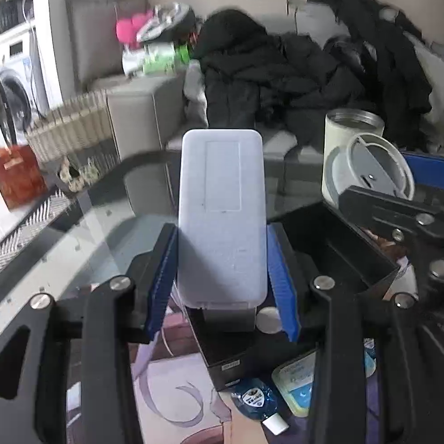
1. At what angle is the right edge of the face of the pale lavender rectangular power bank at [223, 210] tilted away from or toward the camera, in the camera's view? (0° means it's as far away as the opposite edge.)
Away by 6 degrees.
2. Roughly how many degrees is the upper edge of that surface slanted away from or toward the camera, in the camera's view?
Away by 10 degrees.
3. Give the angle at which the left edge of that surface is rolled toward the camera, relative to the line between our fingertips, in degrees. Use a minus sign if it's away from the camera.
5
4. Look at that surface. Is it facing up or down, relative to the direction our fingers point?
Up.
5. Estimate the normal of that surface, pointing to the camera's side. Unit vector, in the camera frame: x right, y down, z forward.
(0.09, -0.13, -0.99)
